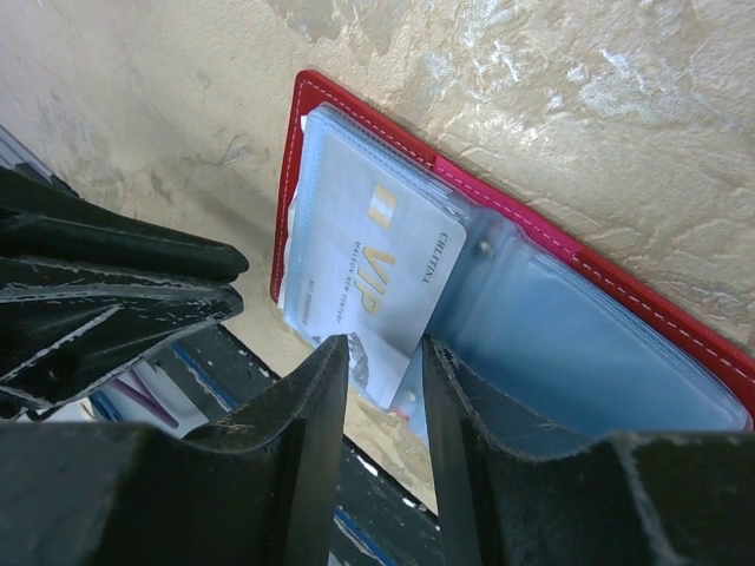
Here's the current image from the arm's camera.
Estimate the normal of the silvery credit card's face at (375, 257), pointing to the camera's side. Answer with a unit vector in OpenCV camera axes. (-0.68, 0.37, -0.63)
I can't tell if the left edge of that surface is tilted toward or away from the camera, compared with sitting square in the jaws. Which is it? Away.
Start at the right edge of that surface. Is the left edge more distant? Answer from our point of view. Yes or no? Yes.
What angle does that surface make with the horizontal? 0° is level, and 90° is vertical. 1°.
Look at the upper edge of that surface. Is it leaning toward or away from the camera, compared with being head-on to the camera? Toward.
